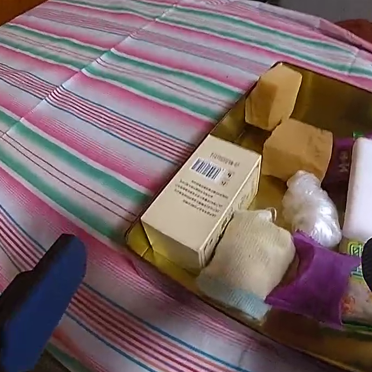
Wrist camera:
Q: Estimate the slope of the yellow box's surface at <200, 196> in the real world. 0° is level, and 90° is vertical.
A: 2°.
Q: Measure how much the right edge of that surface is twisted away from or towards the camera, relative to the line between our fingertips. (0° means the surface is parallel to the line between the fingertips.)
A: 0°.
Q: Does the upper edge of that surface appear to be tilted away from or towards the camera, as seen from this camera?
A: Away.
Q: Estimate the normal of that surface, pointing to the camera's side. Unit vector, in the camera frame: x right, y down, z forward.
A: x=-0.07, y=-0.59, z=-0.80
